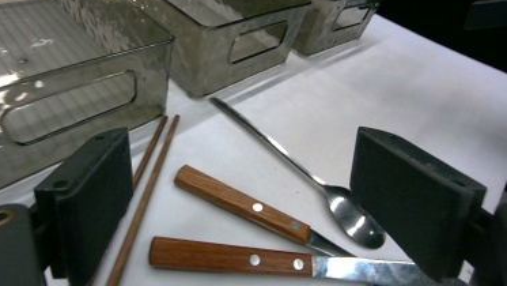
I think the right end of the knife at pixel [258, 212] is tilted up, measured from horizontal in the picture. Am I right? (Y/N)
N
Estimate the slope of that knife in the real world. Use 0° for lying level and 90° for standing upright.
1°
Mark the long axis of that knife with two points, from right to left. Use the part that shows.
[351, 258] and [177, 173]
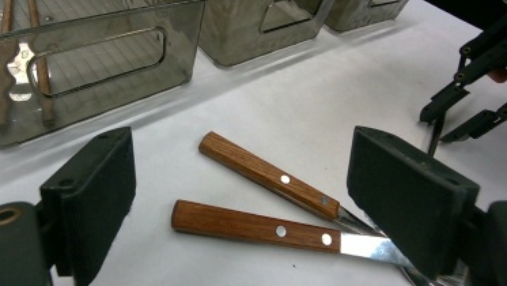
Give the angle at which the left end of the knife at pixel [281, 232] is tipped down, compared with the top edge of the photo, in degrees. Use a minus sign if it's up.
-10
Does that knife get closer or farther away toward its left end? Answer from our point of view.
closer
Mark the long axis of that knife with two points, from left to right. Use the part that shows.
[172, 214] and [412, 254]
